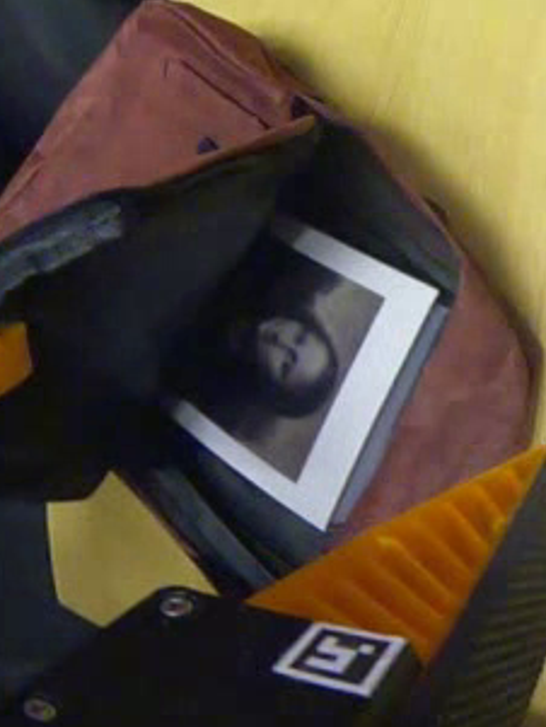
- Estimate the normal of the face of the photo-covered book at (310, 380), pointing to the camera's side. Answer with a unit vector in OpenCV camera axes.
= x=-0.64, y=-0.10, z=-0.77
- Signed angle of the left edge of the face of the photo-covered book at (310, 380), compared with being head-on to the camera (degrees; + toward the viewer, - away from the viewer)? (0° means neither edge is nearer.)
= -37
